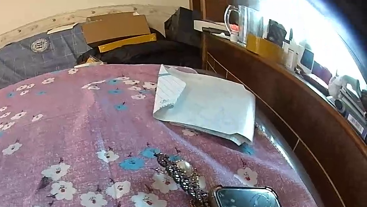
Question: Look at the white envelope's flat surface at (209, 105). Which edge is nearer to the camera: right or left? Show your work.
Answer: Normal (right, down, forward): [0.13, -0.89, -0.44]
Result: The left edge.

